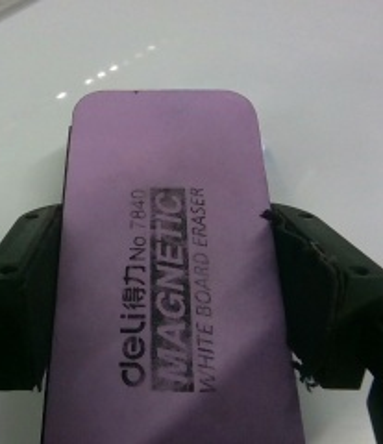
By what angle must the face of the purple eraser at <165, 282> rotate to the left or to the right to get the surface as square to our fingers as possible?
turn it to the right by 1°
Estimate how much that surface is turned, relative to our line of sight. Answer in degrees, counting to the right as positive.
5
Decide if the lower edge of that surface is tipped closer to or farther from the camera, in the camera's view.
closer to the camera
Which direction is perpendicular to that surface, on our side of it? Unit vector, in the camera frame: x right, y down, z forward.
x=0.13, y=-0.41, z=-0.90
